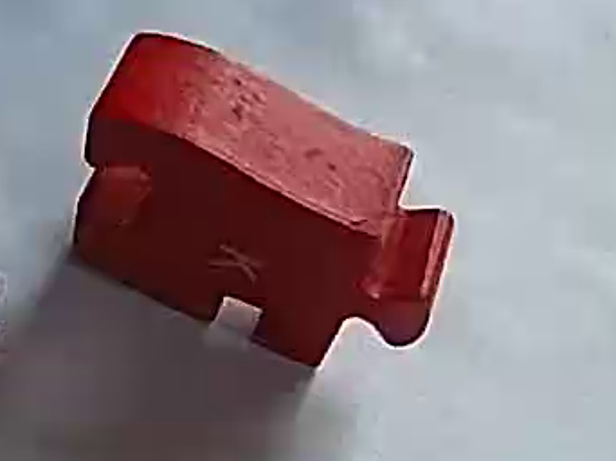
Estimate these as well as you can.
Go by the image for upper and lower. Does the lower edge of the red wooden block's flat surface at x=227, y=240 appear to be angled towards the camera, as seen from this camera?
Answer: no
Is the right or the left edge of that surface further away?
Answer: the left edge
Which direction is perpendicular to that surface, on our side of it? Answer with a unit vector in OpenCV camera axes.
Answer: x=-0.30, y=0.70, z=-0.65
